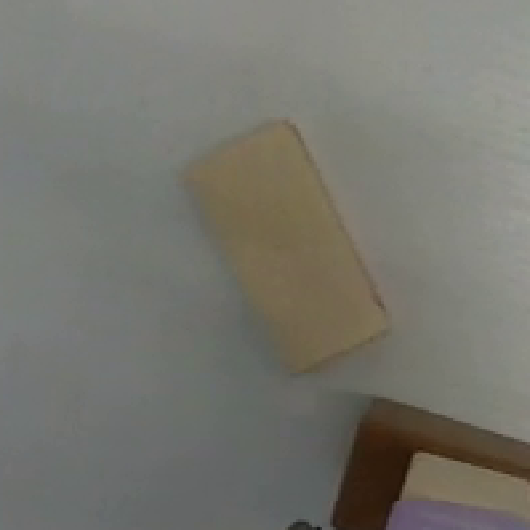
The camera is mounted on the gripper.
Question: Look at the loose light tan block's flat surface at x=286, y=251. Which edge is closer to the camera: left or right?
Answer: Right.

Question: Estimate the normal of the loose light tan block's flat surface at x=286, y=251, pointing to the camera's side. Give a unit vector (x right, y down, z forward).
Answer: [-0.18, 0.05, -0.98]

